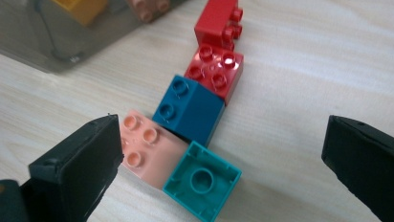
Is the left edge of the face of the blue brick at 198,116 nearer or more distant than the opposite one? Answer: Nearer.
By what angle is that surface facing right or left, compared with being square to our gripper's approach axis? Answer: Right by 31 degrees.
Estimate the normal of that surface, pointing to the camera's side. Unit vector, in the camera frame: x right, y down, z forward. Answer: [0.49, 0.06, -0.87]
